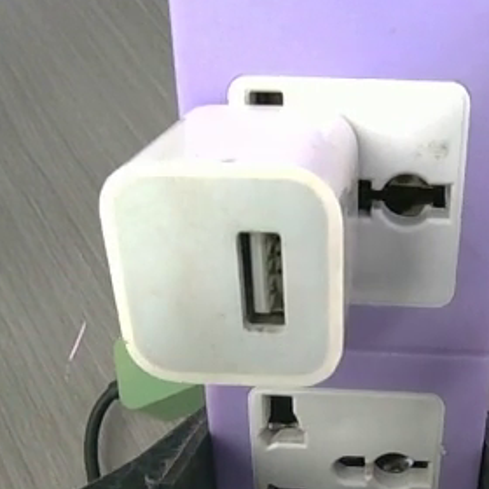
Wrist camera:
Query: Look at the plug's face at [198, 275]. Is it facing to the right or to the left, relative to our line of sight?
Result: Left
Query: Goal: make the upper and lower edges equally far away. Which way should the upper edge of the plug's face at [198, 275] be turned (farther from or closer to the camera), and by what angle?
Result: Turn it farther from the camera by 22 degrees
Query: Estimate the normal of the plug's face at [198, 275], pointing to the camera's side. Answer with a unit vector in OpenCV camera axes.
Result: x=-0.19, y=0.32, z=-0.93
